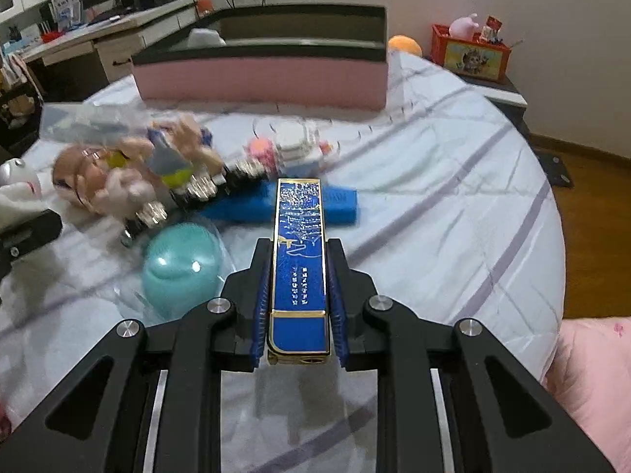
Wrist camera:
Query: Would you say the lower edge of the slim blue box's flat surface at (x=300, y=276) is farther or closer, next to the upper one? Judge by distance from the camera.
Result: Closer.
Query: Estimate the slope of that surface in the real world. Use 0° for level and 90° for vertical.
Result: 2°.
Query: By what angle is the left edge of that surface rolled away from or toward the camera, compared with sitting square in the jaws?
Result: 2° away from the camera.
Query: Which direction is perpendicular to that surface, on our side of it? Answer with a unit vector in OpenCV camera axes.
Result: [0.01, -0.62, -0.78]
